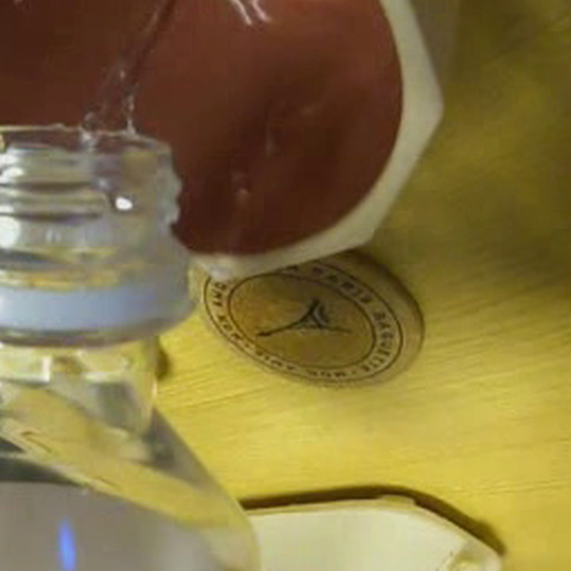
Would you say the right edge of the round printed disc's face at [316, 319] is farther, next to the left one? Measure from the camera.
no
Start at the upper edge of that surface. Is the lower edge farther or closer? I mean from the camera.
farther
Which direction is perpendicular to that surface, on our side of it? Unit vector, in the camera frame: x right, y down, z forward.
(-0.33, 0.70, -0.64)
